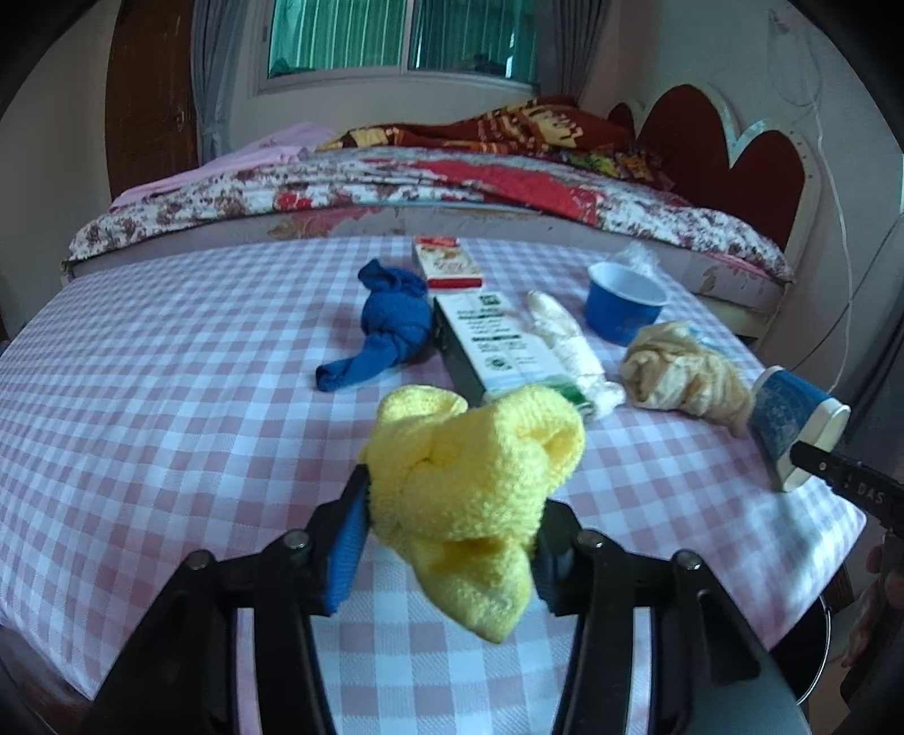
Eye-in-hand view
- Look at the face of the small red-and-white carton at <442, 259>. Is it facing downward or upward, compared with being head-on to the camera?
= Up
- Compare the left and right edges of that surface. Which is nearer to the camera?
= Left
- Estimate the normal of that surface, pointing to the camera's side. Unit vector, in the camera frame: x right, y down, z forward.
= (0.14, -0.78, -0.61)
